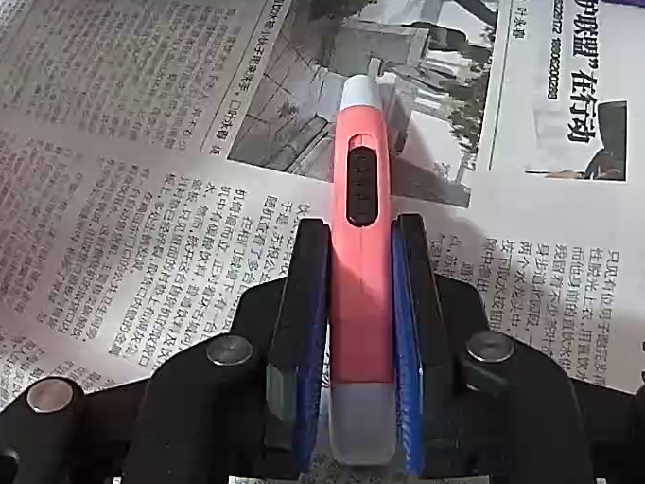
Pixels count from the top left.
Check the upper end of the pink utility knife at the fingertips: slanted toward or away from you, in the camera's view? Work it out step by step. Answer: Ends: upper x=361, y=75; lower x=363, y=465
Axis, lower to upper (right, down, forward): x=0.03, y=-0.93, z=0.36
Result: away from me
